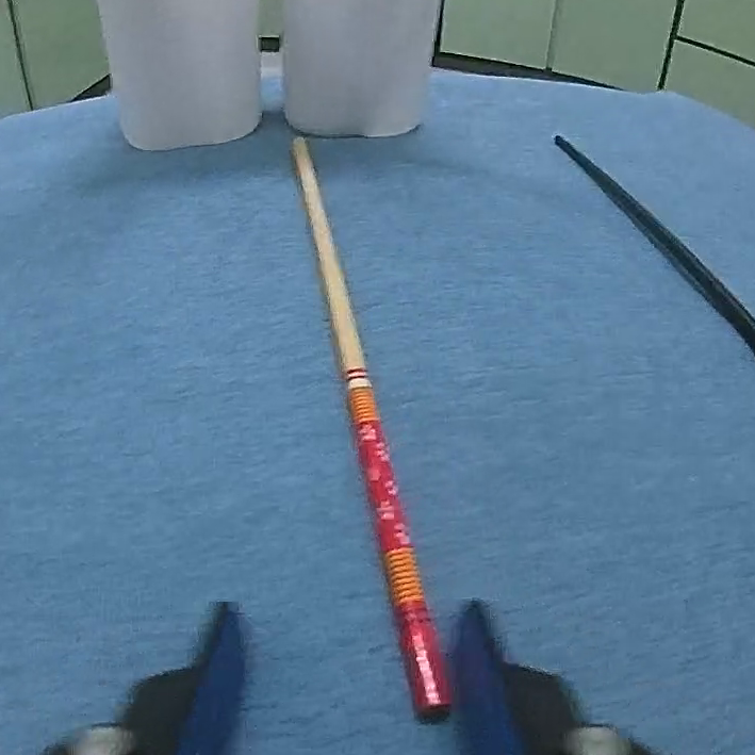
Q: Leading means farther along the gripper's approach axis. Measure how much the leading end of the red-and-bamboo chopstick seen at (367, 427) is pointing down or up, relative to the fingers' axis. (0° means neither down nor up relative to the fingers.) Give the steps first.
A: Ends: upper (297, 138); lower (434, 718)
Axis, lower to upper (right, down, forward): x=-0.19, y=-0.69, z=0.70
Fingers: x=-0.05, y=-0.14, z=0.99
Result: Up by 36°.
